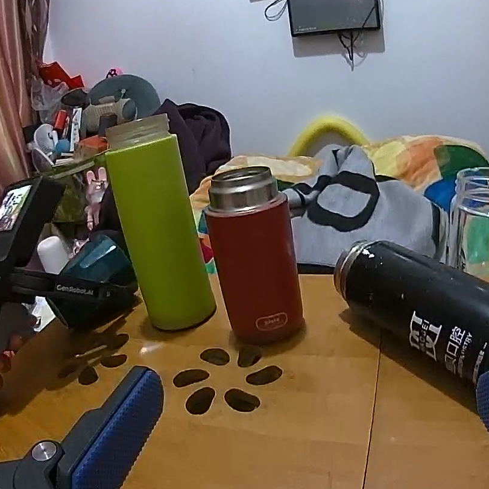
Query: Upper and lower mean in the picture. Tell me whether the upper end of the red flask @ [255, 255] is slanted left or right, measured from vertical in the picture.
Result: Left.
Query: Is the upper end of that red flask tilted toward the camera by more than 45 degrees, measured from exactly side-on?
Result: Nope.
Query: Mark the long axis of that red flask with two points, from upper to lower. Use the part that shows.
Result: [241, 168] and [271, 341]
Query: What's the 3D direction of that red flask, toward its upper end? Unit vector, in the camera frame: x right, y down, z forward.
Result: (-0.17, -0.93, -0.32)
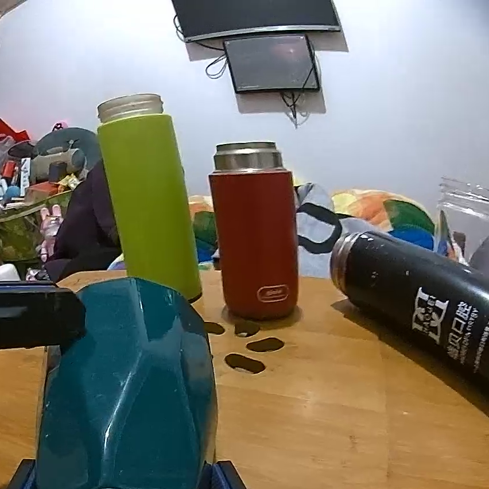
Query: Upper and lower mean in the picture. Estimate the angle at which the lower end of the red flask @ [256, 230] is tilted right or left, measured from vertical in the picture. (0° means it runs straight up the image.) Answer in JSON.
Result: {"direction": "right", "degrees": 5}
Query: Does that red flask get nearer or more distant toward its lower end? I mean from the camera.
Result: More distant.
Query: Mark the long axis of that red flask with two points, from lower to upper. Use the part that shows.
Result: [261, 319] and [245, 142]
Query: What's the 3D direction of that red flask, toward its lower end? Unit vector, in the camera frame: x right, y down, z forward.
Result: (0.06, 0.98, 0.19)
